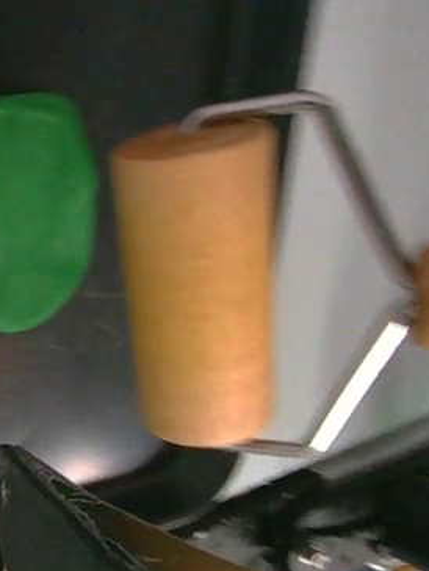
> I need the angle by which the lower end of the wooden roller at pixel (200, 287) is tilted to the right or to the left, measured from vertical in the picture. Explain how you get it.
Ends: lower (212, 446); upper (188, 122)
Result: right by 4 deg
